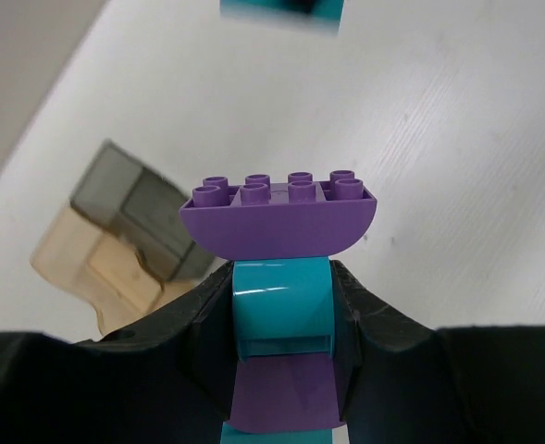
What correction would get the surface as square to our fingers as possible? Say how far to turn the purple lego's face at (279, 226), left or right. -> turn it 2° left
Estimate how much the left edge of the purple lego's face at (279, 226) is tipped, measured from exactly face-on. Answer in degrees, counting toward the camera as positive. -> 0
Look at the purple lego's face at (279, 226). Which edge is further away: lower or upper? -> the lower edge
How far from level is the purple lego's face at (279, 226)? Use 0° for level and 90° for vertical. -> 40°
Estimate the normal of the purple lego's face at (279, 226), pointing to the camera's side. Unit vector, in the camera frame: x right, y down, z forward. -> (-0.03, 0.44, -0.90)
